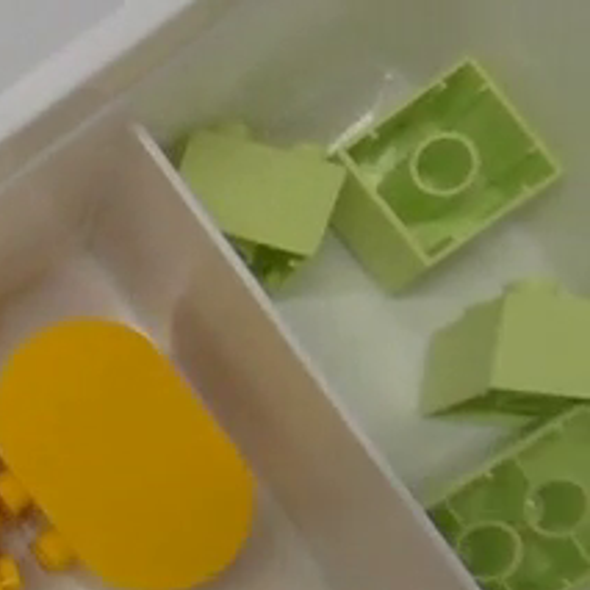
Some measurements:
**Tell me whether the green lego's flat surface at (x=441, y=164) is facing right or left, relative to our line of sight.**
Right.

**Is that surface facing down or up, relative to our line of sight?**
Up.

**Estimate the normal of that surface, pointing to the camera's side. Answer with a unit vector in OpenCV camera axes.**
(0.26, -0.20, -0.95)

